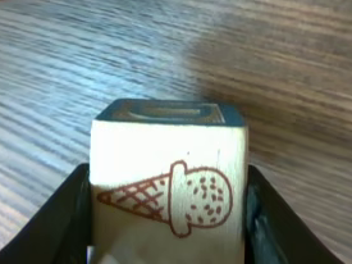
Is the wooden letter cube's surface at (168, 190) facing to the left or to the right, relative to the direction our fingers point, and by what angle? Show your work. Normal (right, down, forward): [-0.08, 0.23, -0.97]
Fingers: [-0.01, -0.62, 0.79]
Result: Left by 6°.
